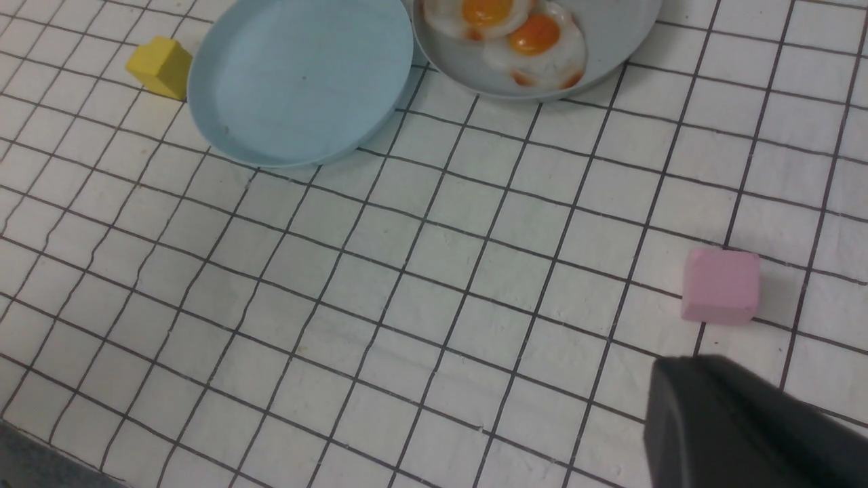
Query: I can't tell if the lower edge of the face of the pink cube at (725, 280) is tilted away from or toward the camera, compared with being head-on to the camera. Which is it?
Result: toward the camera
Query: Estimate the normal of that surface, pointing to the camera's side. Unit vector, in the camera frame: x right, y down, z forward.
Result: (-0.25, -0.37, -0.90)
